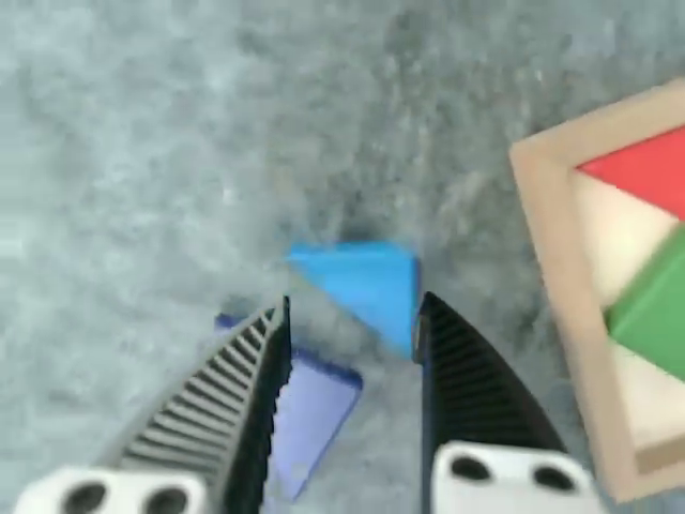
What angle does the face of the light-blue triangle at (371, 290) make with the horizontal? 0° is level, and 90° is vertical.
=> 10 degrees
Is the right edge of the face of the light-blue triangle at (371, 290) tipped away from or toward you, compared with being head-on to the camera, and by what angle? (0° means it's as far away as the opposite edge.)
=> 3 degrees toward
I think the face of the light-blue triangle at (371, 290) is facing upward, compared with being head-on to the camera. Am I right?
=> no
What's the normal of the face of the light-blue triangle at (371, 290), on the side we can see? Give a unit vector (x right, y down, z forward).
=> [-0.10, 0.44, -0.89]
